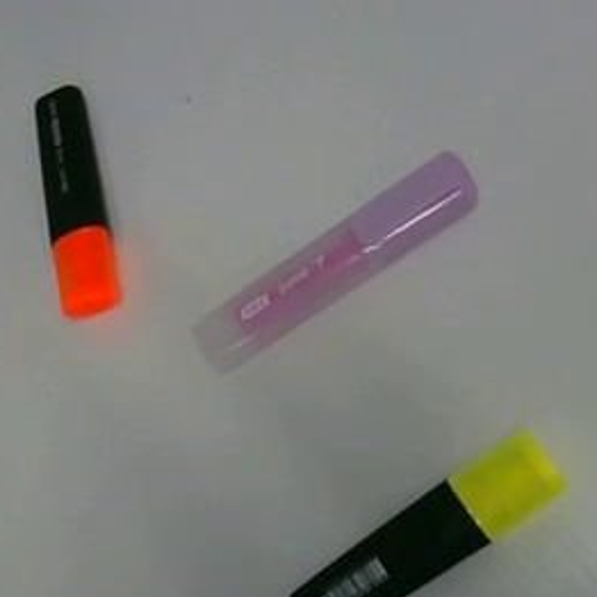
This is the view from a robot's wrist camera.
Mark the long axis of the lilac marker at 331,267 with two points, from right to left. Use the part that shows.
471,175 and 204,351
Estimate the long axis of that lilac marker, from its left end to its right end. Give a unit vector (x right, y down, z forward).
[0.84, -0.53, -0.07]
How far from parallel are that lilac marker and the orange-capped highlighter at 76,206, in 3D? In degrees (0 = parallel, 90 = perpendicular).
75°
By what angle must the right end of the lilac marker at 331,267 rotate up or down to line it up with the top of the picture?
turn it 33° down
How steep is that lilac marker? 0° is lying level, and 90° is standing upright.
0°
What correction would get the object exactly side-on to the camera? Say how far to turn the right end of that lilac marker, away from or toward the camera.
turn it 2° away from the camera
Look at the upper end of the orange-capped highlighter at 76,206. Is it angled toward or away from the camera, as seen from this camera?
away
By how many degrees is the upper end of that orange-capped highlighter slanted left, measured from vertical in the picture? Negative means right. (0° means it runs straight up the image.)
9
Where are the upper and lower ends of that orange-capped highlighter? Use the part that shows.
56,87 and 94,316
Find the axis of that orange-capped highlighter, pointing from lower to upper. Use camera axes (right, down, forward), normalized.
[-0.21, -0.89, 0.42]
